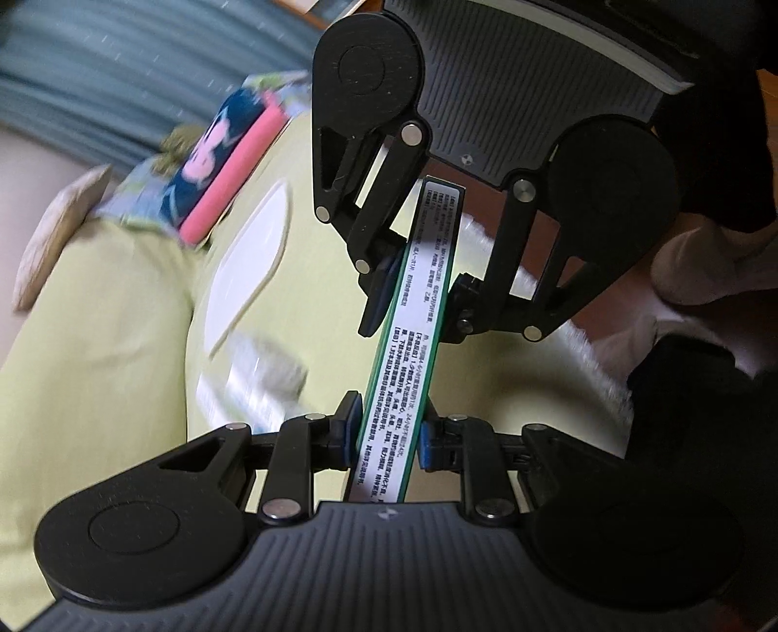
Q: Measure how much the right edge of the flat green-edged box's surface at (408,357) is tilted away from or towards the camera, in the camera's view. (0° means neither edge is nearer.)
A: away from the camera by 5°
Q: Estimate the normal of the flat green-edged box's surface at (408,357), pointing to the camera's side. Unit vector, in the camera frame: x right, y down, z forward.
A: x=0.04, y=-0.25, z=-0.97
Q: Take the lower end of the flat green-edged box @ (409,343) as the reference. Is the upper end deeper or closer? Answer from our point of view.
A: deeper
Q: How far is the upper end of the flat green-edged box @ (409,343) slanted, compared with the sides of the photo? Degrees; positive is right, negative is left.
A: 12
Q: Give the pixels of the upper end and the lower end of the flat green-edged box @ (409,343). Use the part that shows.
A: (441,179) and (374,506)
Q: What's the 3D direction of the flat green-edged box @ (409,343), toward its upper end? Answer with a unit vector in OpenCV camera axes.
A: x=0.21, y=-0.95, z=0.25
